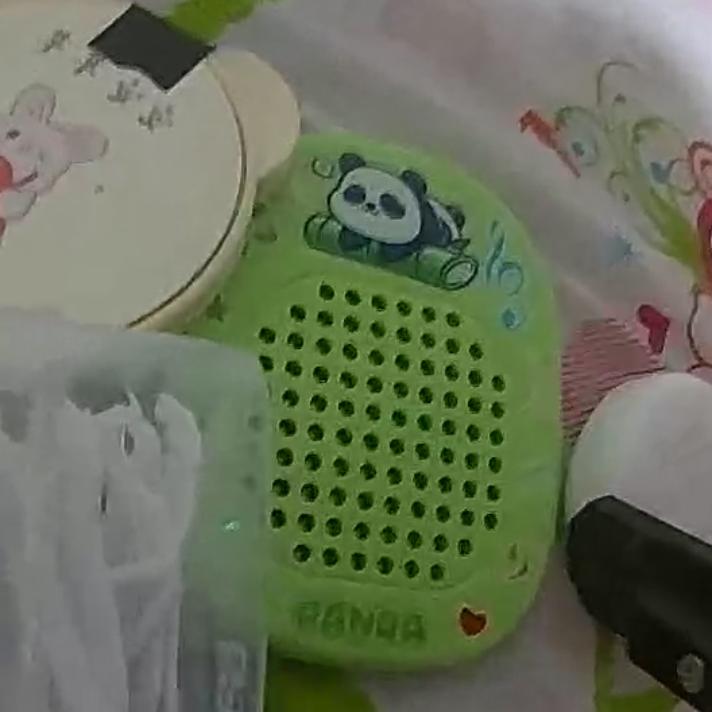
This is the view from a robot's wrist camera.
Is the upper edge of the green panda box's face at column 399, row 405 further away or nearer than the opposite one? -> Further away.
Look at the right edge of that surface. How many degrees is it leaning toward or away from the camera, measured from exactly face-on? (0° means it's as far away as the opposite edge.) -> Away by 25°.
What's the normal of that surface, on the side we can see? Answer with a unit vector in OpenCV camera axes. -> (0.36, -0.27, -0.89)
